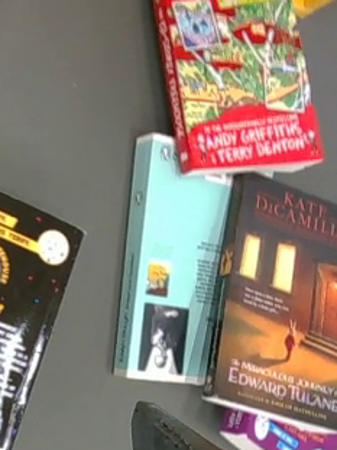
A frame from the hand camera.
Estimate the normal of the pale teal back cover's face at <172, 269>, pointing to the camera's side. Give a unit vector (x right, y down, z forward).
[0.59, -0.14, -0.80]
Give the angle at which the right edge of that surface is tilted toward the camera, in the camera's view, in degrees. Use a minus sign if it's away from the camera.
-37
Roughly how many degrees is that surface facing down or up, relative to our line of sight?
Up by 5 degrees
